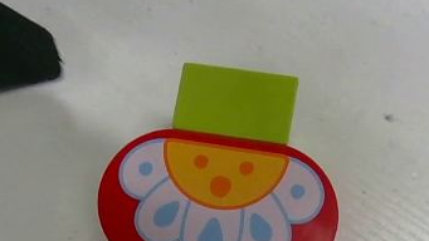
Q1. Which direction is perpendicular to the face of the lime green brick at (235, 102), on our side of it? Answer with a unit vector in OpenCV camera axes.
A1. x=-0.06, y=-0.38, z=-0.92

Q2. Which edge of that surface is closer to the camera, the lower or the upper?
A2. lower

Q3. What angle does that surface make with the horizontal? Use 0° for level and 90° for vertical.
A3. 5 degrees

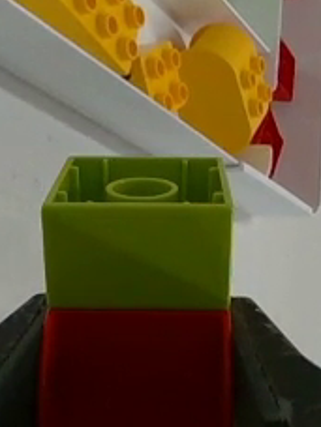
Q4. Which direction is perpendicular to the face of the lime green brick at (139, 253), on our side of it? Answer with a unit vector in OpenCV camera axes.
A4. x=0.01, y=0.31, z=-0.95

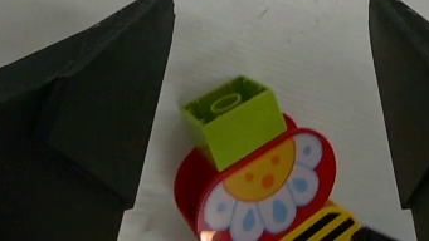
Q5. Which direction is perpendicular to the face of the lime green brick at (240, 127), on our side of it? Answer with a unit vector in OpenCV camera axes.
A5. x=0.32, y=0.24, z=-0.92

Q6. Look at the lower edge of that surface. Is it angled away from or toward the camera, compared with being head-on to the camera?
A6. away

